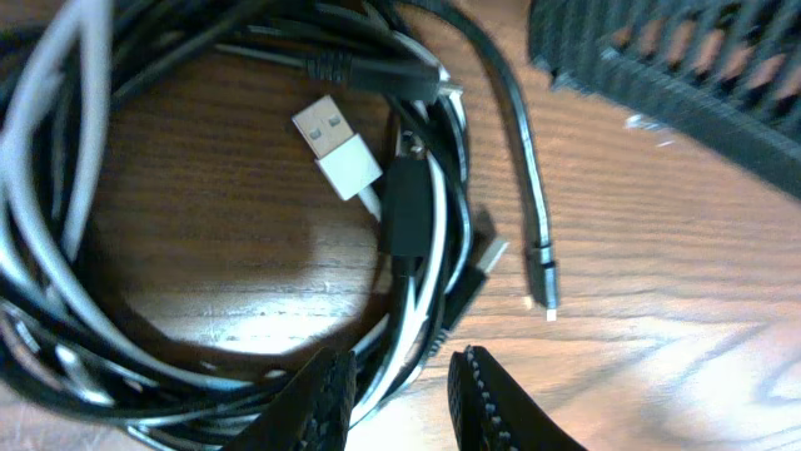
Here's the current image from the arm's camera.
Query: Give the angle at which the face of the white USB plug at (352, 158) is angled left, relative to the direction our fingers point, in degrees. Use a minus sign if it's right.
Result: -22
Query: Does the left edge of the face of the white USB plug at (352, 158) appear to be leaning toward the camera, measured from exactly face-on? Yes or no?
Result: yes
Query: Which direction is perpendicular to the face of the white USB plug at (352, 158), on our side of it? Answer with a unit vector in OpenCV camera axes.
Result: x=0.35, y=0.18, z=-0.92
